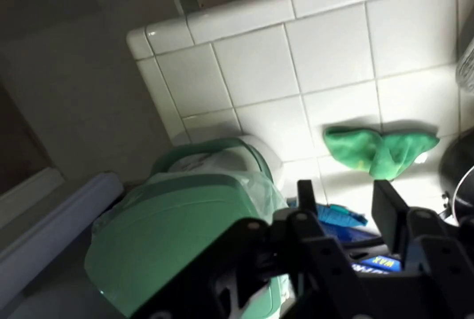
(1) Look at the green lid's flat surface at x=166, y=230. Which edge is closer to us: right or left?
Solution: right
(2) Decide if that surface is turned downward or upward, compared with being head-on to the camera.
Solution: down
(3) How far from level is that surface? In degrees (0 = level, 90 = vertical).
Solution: 12°
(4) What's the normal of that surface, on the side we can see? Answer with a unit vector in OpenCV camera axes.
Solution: (-0.39, 0.27, -0.88)
